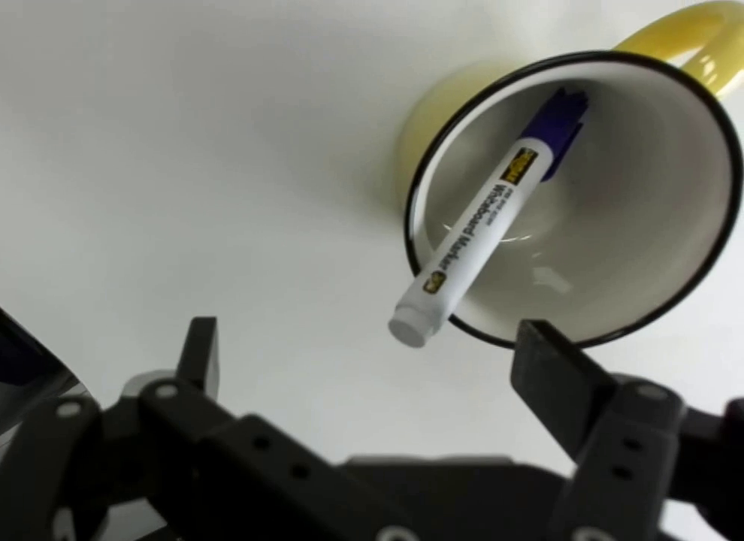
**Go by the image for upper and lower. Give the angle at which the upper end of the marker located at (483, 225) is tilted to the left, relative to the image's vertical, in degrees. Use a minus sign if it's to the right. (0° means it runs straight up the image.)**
-35

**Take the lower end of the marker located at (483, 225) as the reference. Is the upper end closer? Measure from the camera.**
No

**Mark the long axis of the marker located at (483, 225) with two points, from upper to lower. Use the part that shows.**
(579, 90) and (400, 341)

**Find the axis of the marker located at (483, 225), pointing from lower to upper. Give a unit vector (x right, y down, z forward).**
x=0.53, y=-0.67, z=0.52

